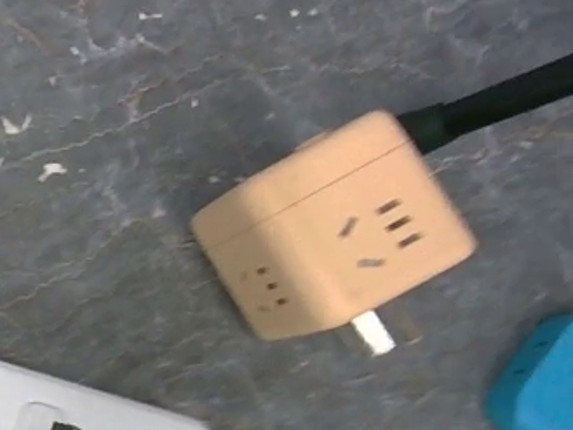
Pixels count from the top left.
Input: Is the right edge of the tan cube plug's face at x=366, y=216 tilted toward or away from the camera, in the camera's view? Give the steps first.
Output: Normal (right, down, forward): (0.43, -0.24, -0.87)
Result: Away from the camera.
